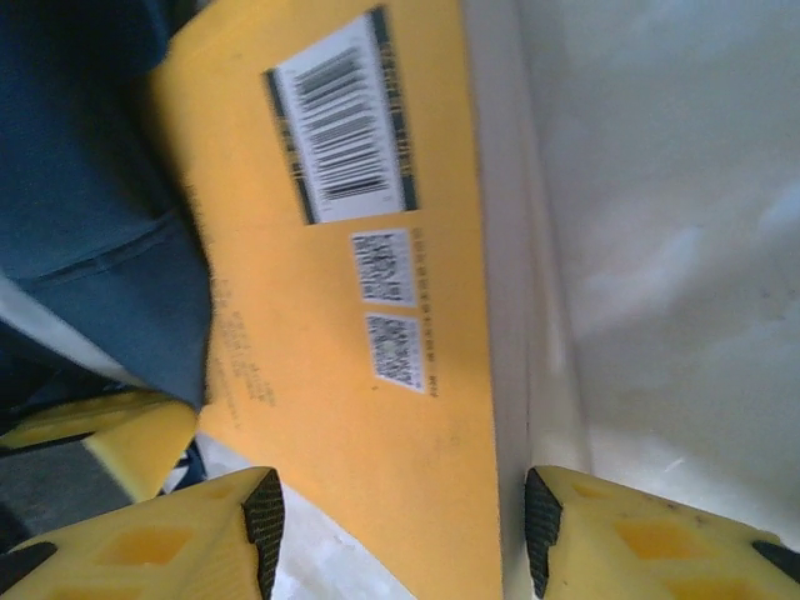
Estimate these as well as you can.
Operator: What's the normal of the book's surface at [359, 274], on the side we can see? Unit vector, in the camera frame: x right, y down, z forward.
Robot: x=-0.68, y=0.32, z=-0.66
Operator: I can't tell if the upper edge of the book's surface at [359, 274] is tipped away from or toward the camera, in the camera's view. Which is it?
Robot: Toward
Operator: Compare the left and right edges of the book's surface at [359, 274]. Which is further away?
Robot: Left
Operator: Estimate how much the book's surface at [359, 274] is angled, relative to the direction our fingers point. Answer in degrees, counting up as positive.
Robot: 0
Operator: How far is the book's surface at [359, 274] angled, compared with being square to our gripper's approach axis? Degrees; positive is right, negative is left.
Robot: -43
